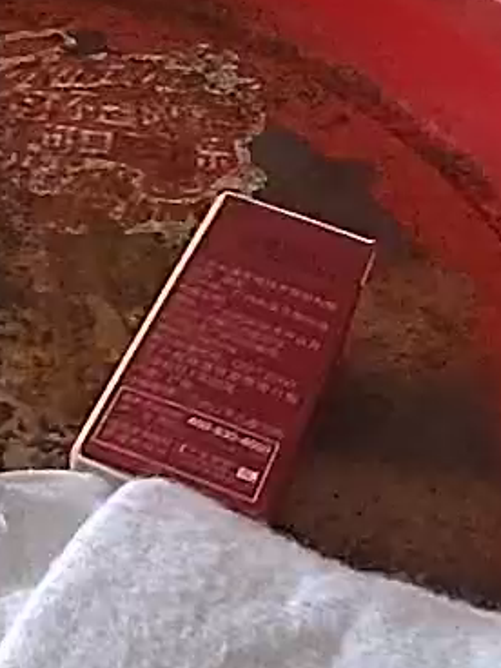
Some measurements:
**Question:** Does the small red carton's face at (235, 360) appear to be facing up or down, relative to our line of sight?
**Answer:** up

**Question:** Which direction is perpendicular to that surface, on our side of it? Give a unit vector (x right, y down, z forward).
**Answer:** (0.15, -0.67, -0.72)

